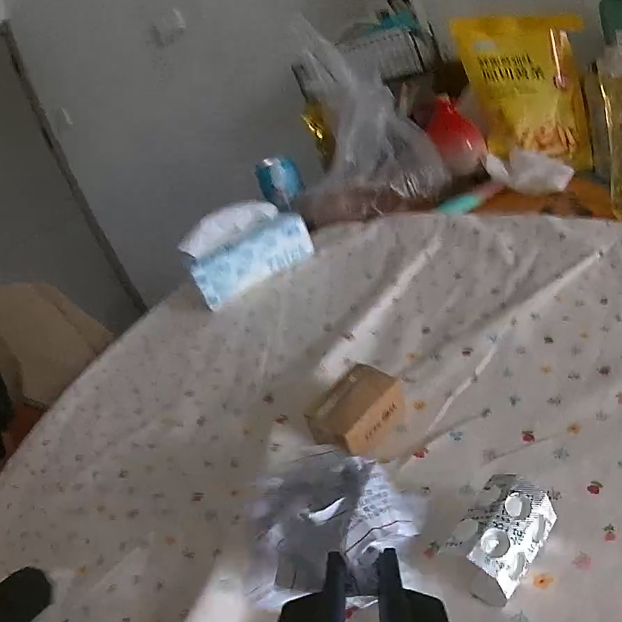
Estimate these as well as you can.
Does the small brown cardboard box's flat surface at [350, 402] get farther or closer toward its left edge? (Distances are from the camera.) Farther
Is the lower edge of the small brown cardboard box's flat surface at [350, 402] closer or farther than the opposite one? Closer
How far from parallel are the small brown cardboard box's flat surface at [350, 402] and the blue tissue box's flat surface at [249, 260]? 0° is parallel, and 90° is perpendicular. 81°
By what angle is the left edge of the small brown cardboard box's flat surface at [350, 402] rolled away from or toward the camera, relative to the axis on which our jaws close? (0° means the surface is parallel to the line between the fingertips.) Away by 12°
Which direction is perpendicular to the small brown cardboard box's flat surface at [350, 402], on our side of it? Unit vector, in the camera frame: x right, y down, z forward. (-0.28, -0.79, -0.54)
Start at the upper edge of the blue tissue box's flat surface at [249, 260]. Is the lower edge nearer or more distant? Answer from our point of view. More distant
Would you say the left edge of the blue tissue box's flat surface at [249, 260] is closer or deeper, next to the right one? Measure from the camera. Closer
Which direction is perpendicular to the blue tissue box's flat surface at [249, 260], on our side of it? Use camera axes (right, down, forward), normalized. (0.41, 0.26, -0.88)
